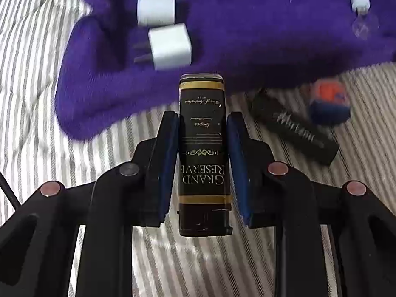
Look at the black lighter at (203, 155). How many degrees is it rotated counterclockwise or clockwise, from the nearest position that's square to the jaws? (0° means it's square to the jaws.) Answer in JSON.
{"direction": "none", "degrees": 0}
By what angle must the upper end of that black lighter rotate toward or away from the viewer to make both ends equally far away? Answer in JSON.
{"turn": "toward", "degrees": 6}
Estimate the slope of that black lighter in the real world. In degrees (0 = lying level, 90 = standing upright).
6°
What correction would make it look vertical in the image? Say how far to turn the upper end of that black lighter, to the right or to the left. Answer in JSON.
{"turn": "none", "degrees": 0}
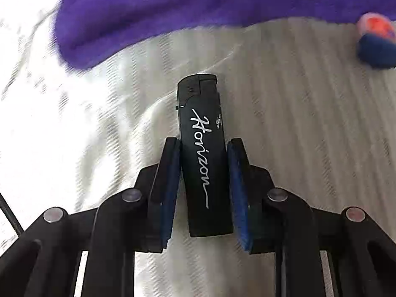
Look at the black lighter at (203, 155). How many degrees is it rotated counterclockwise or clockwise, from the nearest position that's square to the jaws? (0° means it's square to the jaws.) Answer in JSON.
{"direction": "CCW", "degrees": 8}
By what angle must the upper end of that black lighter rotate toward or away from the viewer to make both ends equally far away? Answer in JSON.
{"turn": "toward", "degrees": 8}
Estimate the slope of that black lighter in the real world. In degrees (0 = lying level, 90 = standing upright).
1°
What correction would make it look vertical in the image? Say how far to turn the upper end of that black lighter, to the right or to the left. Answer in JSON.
{"turn": "right", "degrees": 6}
